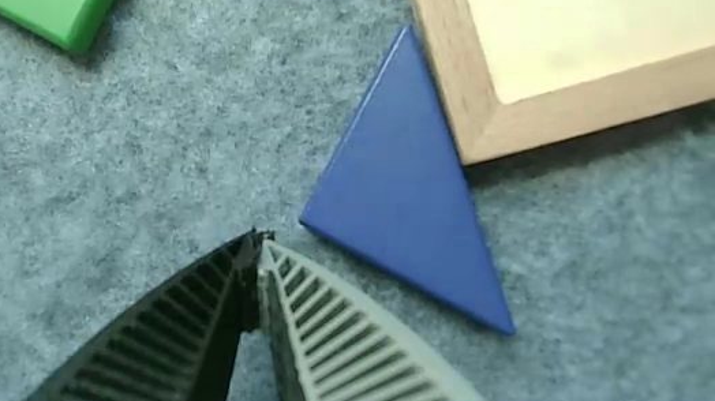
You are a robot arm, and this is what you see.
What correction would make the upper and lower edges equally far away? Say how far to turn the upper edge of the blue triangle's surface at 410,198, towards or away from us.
turn it 1 degree towards us
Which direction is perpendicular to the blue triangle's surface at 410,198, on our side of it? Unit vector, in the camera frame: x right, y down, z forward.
[-0.03, -0.02, -1.00]
